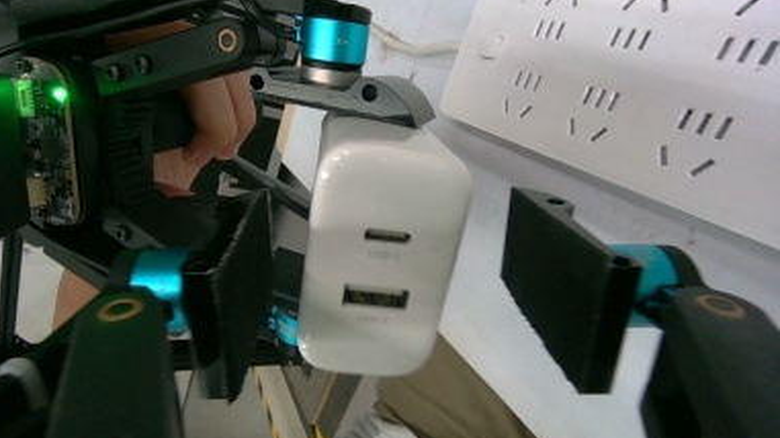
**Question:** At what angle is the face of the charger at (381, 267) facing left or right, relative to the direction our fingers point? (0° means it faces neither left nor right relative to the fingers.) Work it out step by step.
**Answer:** Normal (right, down, forward): [0.01, 0.31, -0.95]
Fingers: [-0.10, -0.29, 0.95]
Result: Left by 5°.

